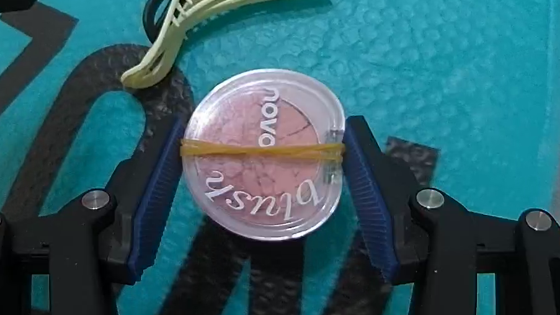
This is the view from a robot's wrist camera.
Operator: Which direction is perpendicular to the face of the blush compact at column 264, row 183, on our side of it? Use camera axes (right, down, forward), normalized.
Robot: [0.01, -0.17, -0.98]
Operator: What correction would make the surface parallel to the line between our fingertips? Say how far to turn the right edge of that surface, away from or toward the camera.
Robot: Turn it away from the camera by 2°.
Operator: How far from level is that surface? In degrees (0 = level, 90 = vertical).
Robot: 5°.
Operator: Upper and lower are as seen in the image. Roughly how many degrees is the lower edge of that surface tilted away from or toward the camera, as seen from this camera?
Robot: Toward by 6°.
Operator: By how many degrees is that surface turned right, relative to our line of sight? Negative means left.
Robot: -2
